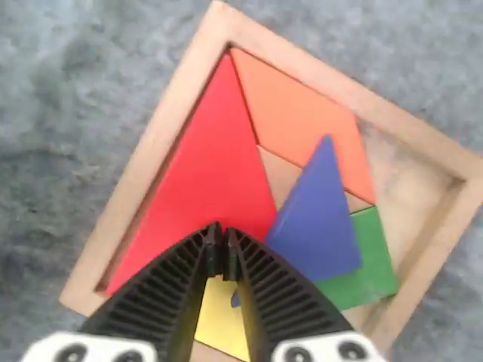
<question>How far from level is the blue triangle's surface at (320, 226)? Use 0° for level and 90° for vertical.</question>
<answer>3 degrees.</answer>
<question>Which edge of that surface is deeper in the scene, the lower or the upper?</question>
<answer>Lower.</answer>
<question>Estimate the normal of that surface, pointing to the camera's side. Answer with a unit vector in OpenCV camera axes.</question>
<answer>(0.05, 0.12, -0.99)</answer>
